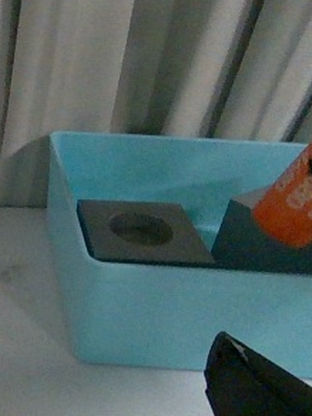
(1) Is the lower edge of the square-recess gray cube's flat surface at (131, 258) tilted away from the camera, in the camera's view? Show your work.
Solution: Normal (right, down, forward): x=0.21, y=-0.84, z=-0.50
Result: no
